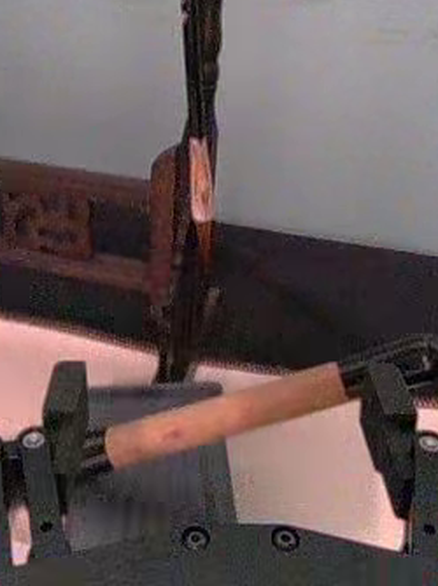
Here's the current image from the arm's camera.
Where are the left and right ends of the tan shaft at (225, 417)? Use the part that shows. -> (105, 451) and (343, 383)
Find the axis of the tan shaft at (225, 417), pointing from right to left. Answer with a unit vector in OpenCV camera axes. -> x=-0.94, y=0.30, z=0.19
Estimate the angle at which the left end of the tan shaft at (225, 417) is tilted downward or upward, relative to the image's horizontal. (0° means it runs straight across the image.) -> 16° down
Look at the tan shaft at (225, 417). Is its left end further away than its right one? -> yep
